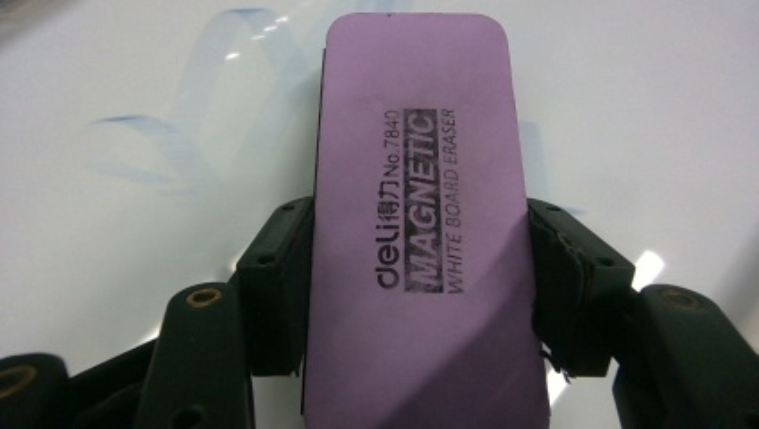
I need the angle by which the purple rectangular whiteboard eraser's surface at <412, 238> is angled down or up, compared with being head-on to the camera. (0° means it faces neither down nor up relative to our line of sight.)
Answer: 12 degrees up.
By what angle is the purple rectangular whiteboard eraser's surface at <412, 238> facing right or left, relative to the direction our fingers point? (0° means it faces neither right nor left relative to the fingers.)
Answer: 1 degree right.
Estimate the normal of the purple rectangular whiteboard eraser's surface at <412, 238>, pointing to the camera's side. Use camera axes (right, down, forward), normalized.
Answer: (0.01, -0.27, -0.96)
